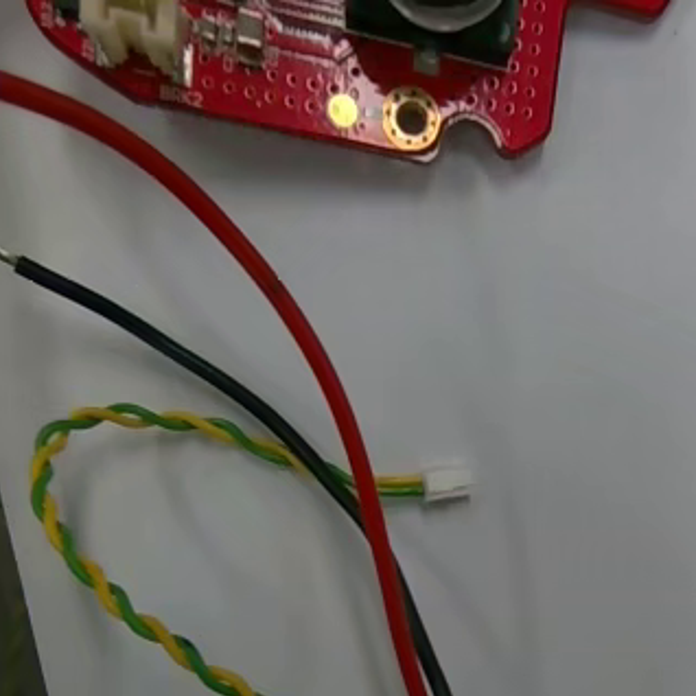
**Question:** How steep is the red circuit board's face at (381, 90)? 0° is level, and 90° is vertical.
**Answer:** 9 degrees.

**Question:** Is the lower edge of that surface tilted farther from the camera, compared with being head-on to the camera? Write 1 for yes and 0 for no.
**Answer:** 0

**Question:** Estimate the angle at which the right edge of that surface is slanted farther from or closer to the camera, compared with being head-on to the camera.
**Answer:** 4 degrees farther.

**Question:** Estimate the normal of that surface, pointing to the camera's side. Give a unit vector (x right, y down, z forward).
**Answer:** (0.02, -0.09, -1.00)

